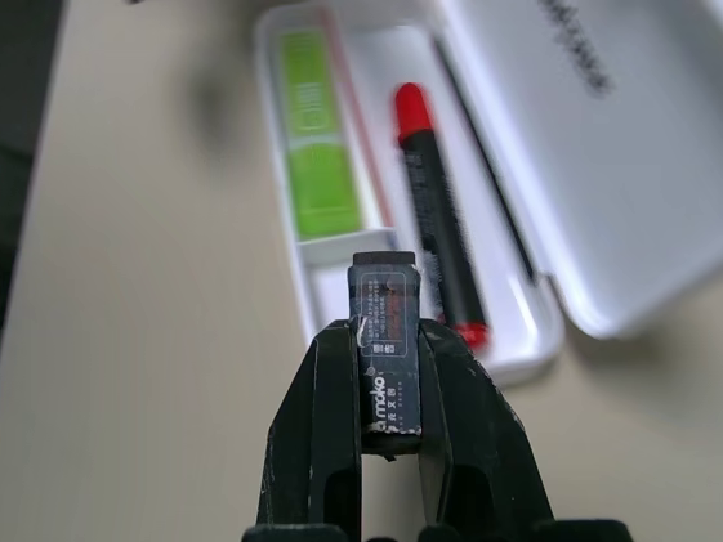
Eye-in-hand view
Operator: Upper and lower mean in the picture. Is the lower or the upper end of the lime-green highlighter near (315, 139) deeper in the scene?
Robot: Upper.
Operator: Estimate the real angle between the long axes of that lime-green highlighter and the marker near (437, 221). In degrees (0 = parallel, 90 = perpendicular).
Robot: 1°.
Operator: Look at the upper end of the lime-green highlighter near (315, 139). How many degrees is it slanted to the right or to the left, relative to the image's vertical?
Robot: Left by 8°.
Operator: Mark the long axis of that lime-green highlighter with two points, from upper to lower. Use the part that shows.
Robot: (299, 31) and (329, 236)
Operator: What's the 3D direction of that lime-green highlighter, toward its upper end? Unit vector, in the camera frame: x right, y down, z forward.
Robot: [-0.15, -0.88, 0.45]
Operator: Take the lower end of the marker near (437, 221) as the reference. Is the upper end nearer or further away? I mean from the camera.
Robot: Further away.
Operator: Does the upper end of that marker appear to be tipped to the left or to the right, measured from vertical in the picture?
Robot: Left.
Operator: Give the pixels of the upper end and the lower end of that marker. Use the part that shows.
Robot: (403, 84) and (468, 351)
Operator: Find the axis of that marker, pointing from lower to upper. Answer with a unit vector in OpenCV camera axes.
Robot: [-0.14, -0.87, 0.47]
